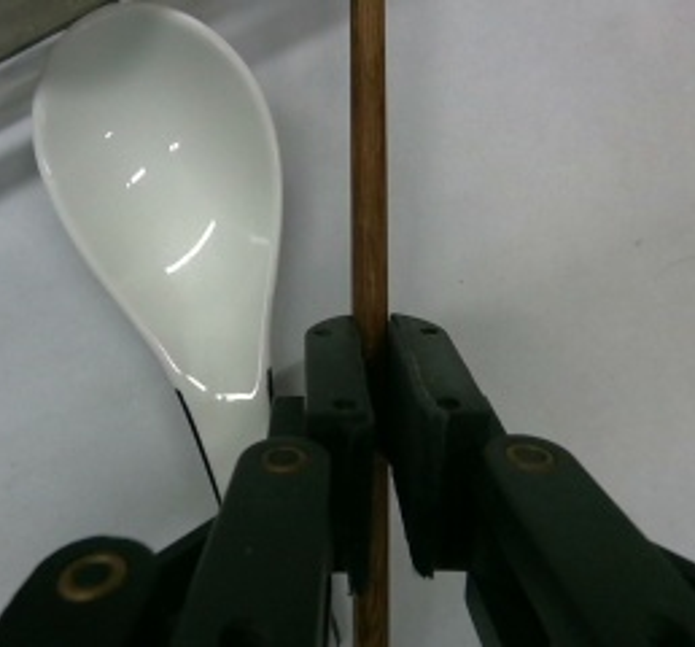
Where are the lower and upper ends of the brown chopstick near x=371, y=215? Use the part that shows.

x=372, y=408 and x=369, y=0

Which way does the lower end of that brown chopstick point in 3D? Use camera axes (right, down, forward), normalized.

[0.01, 1.00, 0.04]

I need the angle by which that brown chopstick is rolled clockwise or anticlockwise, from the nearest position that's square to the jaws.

1° anticlockwise

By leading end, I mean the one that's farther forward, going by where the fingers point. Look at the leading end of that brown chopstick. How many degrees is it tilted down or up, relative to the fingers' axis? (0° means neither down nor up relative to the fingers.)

75° up

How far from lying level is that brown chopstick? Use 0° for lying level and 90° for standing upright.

1°

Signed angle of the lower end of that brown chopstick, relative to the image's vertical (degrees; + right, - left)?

0

